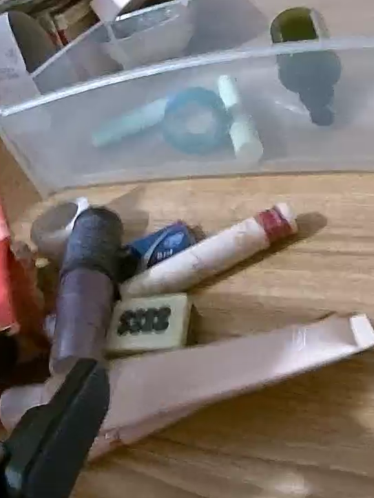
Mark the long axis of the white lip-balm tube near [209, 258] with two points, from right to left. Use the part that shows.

[296, 217] and [124, 299]

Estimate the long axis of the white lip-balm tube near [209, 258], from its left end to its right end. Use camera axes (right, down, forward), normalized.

[0.90, -0.43, 0.02]

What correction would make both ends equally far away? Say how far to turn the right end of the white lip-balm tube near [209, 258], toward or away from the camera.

turn it 3 deg toward the camera

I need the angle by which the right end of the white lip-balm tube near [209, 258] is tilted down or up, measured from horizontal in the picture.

26 deg up

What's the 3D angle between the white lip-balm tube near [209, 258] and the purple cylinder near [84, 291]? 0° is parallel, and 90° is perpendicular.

73 deg

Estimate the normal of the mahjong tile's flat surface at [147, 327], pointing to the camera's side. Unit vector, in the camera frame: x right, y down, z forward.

[-0.31, -0.69, -0.66]

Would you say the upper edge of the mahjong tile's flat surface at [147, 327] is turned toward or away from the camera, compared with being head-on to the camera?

away from the camera

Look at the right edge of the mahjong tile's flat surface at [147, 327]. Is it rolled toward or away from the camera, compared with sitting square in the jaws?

toward the camera

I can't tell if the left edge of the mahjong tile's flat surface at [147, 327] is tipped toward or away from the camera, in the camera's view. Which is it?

away from the camera

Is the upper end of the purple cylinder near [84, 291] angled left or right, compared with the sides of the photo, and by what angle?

9 deg right

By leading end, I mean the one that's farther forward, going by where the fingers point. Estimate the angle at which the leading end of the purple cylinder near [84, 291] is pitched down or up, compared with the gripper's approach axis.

31 deg up

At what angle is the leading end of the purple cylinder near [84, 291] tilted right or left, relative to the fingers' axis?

8 deg left

